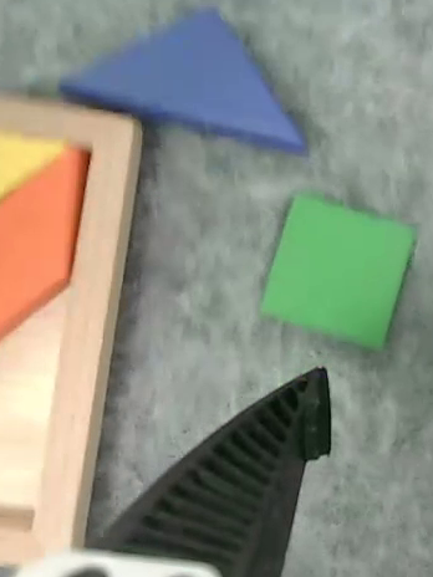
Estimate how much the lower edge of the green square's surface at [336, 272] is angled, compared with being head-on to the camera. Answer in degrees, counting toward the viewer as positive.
8
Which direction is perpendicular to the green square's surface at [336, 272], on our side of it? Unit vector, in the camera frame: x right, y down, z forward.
x=-0.13, y=-0.11, z=-0.99
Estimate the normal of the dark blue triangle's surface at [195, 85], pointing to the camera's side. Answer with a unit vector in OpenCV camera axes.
x=-0.15, y=-0.09, z=-0.98
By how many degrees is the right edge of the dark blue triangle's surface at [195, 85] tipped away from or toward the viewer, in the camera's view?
toward the viewer by 11°
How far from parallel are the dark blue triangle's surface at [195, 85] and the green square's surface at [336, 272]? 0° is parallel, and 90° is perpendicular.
2°
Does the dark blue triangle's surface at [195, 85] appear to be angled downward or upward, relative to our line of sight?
upward
